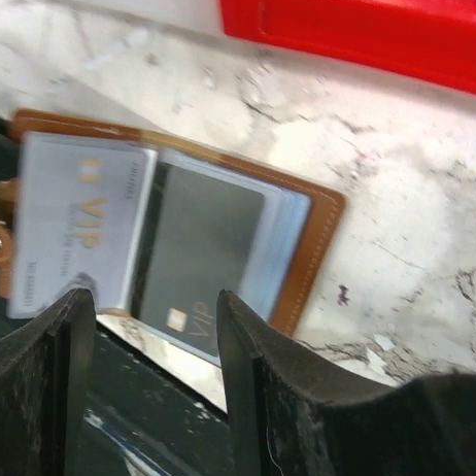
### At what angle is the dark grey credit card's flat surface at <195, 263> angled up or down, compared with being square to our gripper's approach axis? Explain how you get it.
Normal (right, down, forward): (-0.31, 0.24, -0.92)
Fingers: (-0.10, -0.76, 0.65)
Result: Up by 34 deg.

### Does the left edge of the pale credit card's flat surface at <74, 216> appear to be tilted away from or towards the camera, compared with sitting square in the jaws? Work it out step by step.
Normal (right, down, forward): (0.54, 0.43, -0.73)
Line between the fingertips: (0.99, -0.01, 0.14)
Result: Towards the camera.

